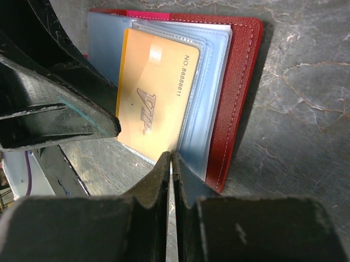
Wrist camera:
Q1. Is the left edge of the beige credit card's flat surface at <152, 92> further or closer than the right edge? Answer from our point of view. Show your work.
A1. Normal (right, down, forward): x=-0.54, y=0.29, z=-0.79
Result: further

